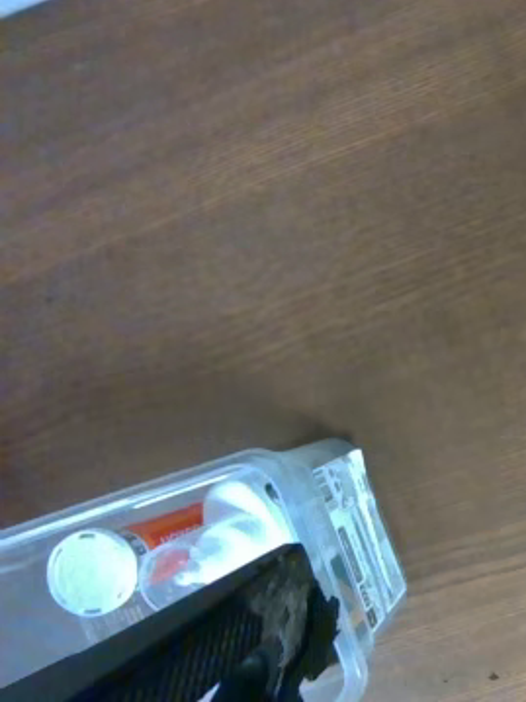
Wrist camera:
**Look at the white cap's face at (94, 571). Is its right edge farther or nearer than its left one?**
Nearer

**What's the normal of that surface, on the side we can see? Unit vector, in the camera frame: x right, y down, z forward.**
x=-0.51, y=0.03, z=-0.86

